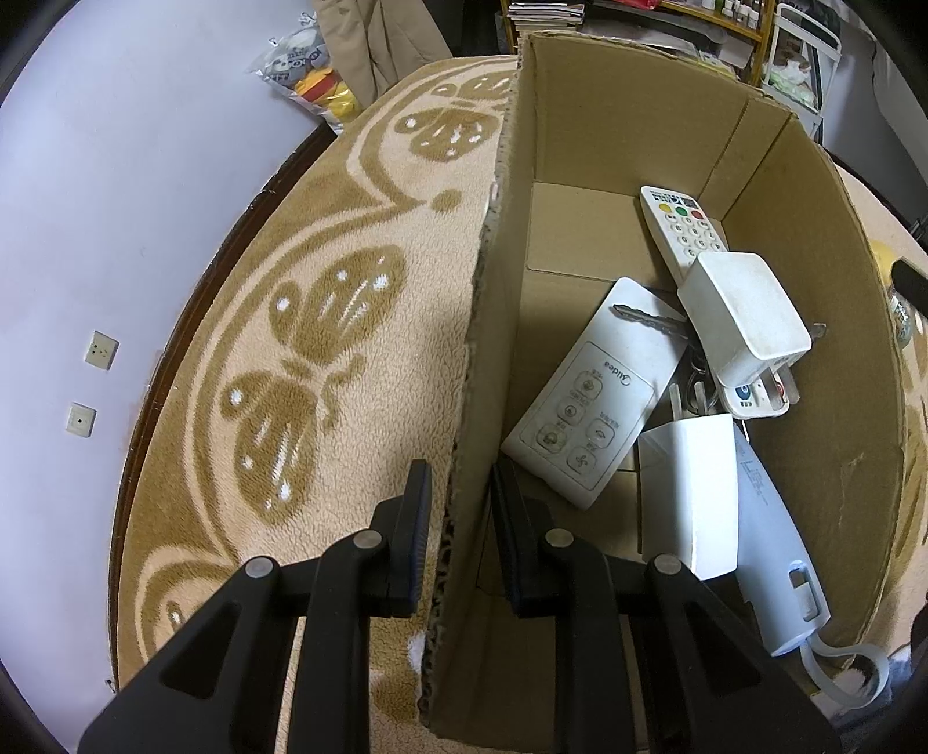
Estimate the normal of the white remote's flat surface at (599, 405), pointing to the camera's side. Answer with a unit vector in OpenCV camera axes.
x=-0.13, y=-0.26, z=-0.96
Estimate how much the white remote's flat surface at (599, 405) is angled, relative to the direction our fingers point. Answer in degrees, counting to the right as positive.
-10
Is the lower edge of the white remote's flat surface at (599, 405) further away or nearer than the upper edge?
nearer
